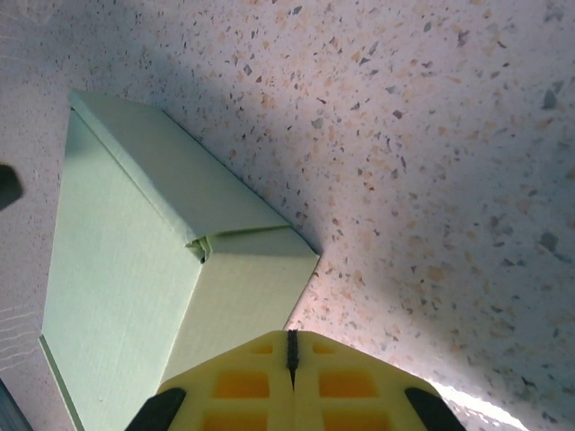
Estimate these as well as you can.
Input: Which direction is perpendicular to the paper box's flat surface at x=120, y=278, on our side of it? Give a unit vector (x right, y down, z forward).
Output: [-0.64, 0.09, -0.76]
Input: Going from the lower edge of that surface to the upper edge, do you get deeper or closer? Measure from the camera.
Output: Closer.
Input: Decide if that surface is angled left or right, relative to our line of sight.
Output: Left.
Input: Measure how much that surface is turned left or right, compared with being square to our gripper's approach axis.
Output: 41° left.
